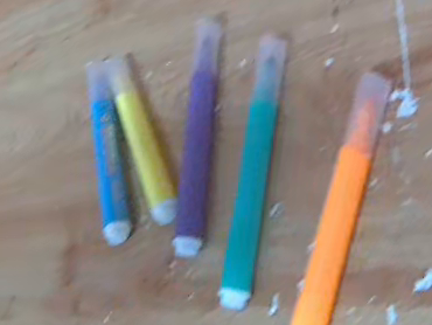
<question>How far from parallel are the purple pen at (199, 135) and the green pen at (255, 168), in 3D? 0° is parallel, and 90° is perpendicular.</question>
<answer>9 degrees.</answer>
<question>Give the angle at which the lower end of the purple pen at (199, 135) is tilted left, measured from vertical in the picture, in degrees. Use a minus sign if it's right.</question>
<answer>5</answer>
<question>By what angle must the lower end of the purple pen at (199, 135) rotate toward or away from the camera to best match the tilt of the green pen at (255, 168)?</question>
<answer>Turn it 7 degrees away from the camera.</answer>
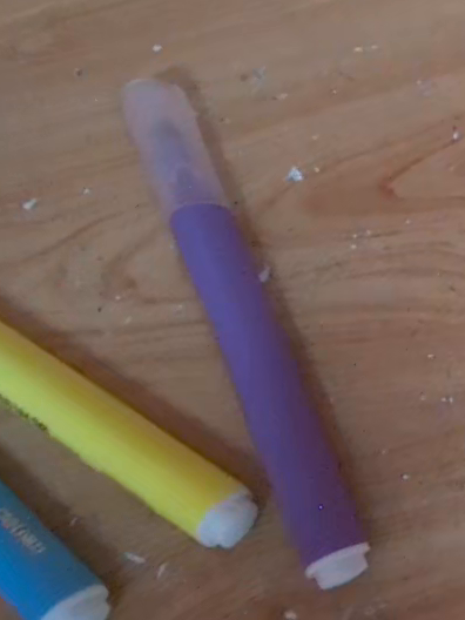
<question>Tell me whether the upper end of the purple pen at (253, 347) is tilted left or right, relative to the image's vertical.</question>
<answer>Left.</answer>
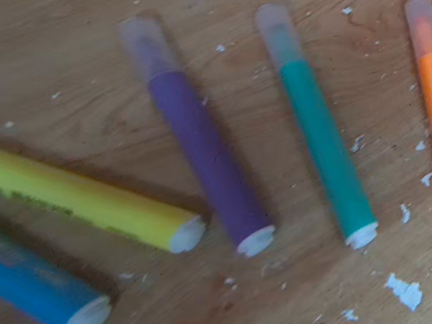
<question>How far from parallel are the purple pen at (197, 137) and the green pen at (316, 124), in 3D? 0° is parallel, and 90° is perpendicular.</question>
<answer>8 degrees.</answer>
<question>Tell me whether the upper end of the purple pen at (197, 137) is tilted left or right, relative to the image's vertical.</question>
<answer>Left.</answer>
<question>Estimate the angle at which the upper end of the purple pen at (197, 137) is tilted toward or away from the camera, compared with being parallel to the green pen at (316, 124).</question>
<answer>2 degrees away from the camera.</answer>
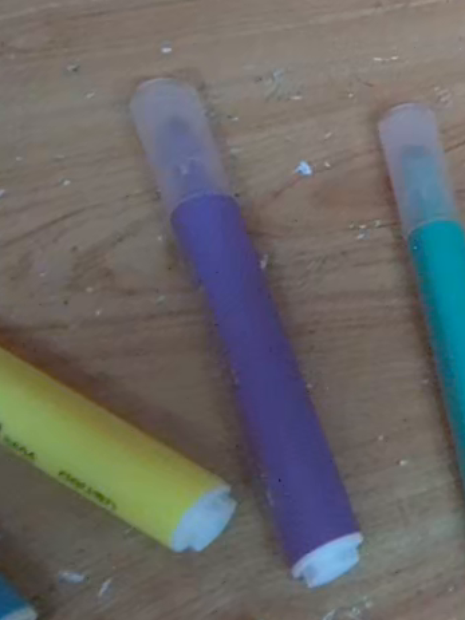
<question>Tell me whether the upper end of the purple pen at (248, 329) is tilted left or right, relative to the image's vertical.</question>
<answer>Left.</answer>
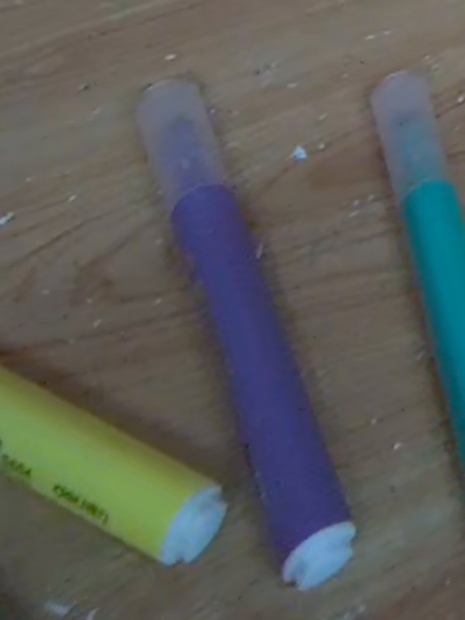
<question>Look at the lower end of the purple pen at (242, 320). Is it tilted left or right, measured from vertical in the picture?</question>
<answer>Right.</answer>
